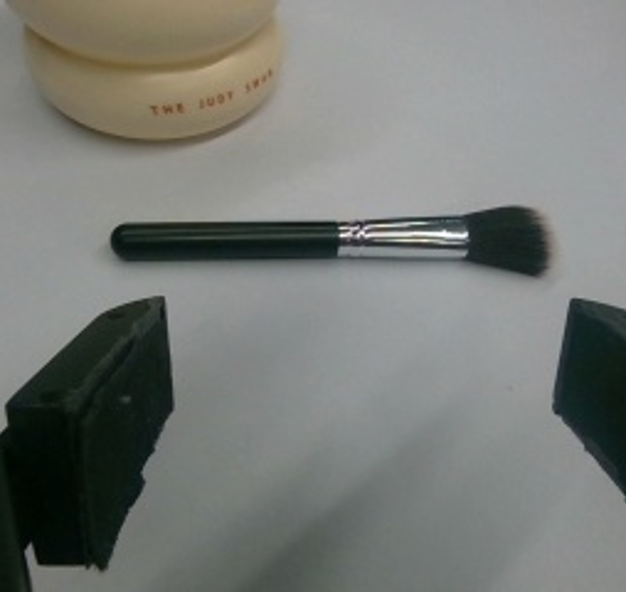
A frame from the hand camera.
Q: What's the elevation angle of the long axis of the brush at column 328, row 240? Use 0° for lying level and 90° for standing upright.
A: 0 degrees.
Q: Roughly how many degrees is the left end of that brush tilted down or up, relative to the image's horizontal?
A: Down by 1 degree.
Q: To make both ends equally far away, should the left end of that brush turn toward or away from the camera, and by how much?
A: Turn it away from the camera by 10 degrees.
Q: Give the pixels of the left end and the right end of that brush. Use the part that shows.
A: column 111, row 243 and column 548, row 237
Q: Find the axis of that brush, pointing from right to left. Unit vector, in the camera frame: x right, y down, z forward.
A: (-0.99, 0.03, -0.12)
